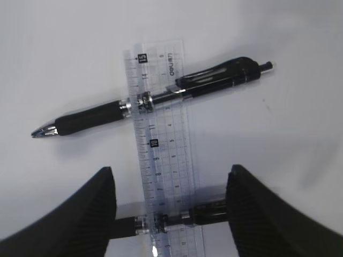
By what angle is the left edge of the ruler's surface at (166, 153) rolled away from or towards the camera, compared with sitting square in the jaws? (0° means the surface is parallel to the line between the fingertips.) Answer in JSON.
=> {"direction": "towards", "degrees": 3}
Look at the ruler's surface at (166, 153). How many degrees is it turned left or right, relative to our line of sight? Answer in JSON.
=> {"direction": "right", "degrees": 4}
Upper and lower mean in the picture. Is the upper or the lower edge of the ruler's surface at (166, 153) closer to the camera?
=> upper
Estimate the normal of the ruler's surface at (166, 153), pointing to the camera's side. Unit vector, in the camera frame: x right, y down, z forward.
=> x=0.08, y=0.22, z=-0.97
